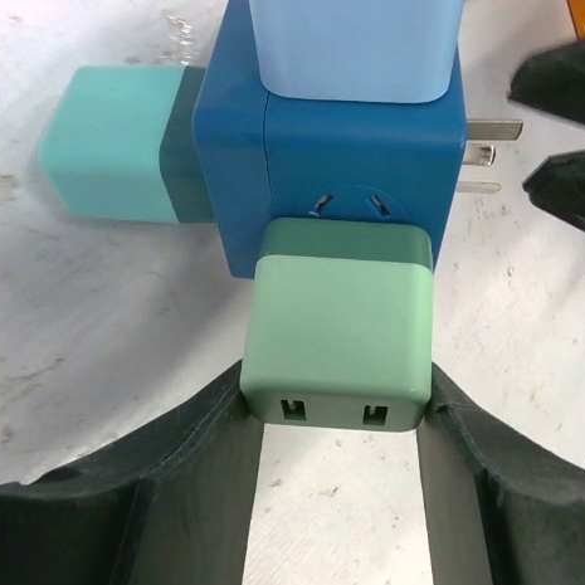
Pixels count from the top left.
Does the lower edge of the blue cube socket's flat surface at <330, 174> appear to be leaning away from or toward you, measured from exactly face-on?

Away from me.

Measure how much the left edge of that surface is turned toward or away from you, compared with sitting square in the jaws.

2° away from me.

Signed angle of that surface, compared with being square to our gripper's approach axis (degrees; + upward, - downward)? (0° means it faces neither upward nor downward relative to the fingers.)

-5

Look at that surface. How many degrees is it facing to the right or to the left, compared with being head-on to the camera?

6° to the left.

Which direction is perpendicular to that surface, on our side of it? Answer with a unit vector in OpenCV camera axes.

(-0.12, 0.81, -0.57)

